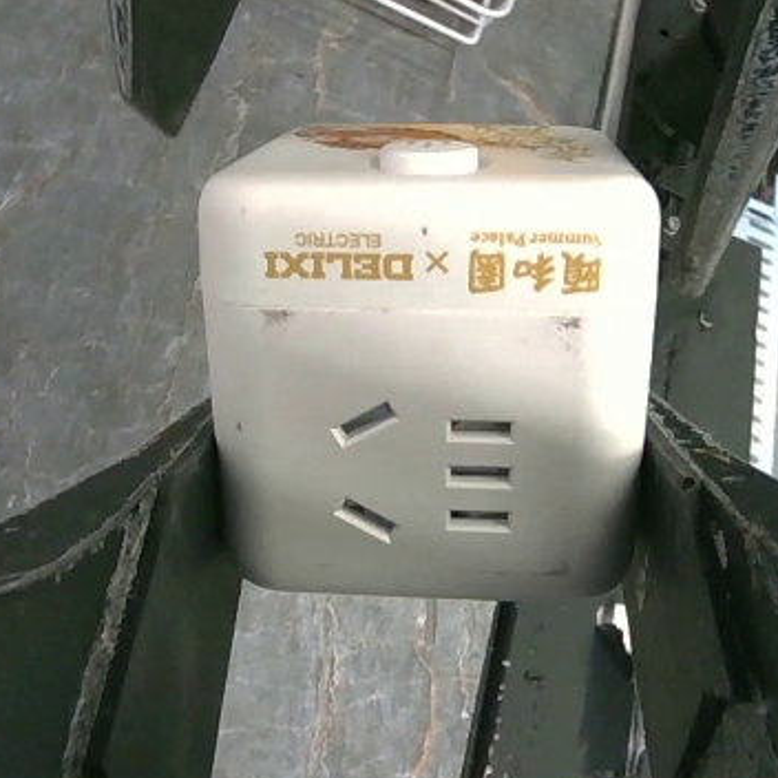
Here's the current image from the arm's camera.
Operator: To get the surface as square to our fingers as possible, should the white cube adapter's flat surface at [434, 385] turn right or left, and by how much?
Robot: Turn it right by 3 deg.
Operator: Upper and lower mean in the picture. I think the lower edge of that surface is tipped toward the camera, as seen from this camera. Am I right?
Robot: No.
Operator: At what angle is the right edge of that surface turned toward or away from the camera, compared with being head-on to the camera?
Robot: Toward by 4 deg.
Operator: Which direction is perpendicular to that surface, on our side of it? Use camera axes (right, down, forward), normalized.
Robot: [-0.11, 0.39, -0.91]
